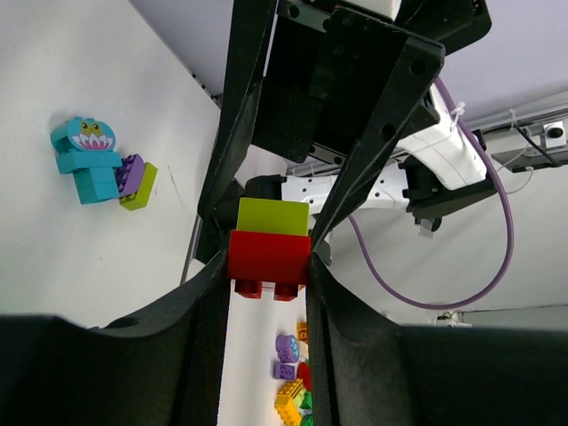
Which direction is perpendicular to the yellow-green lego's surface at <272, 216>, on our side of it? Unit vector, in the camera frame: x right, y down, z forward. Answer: [0.03, -0.26, -0.97]
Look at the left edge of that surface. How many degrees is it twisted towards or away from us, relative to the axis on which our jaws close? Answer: Towards us by 2°.
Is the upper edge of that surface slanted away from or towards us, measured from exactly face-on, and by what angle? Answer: Away from us by 15°.
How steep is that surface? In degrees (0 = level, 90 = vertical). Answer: 61°.
